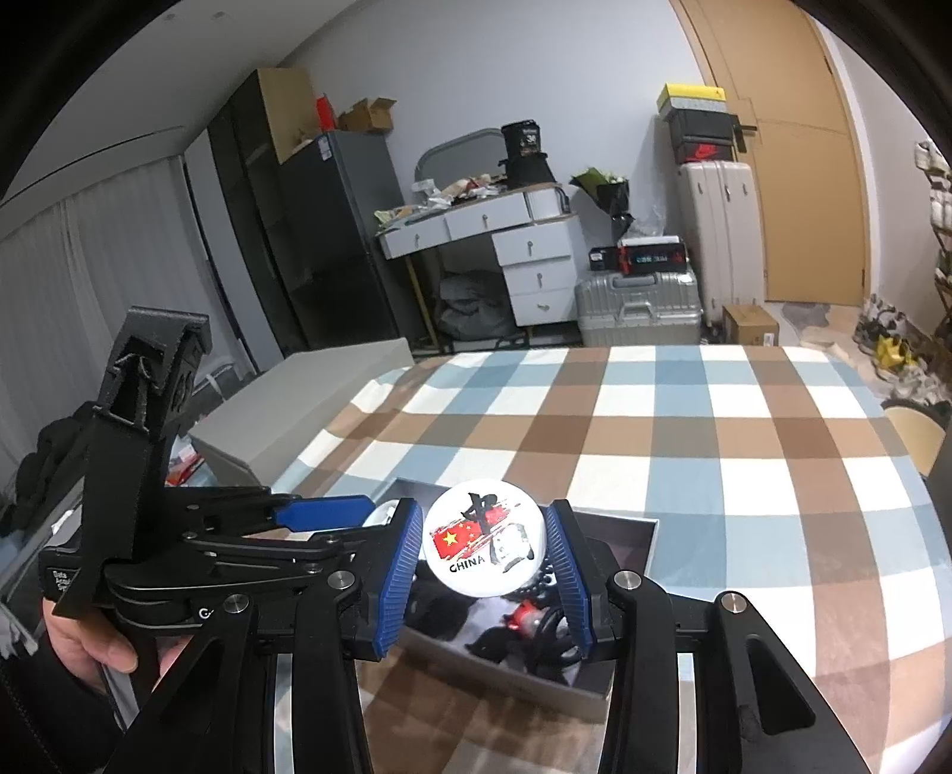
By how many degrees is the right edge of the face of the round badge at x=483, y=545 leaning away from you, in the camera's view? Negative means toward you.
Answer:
0
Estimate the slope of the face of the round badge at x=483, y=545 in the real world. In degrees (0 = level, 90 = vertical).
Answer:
28°
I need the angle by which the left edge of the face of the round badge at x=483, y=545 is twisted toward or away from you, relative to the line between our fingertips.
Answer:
0°
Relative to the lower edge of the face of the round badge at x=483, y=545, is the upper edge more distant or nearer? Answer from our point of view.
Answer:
More distant
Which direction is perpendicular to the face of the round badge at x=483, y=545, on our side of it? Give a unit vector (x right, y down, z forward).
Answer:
[-0.01, -0.63, -0.78]
